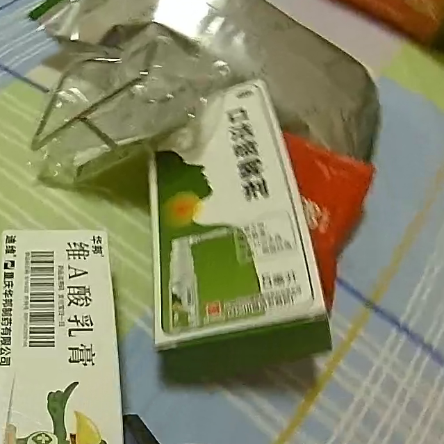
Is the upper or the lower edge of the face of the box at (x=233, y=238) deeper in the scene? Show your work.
Normal (right, down, forward): (-0.27, -0.58, -0.77)
Result: Upper
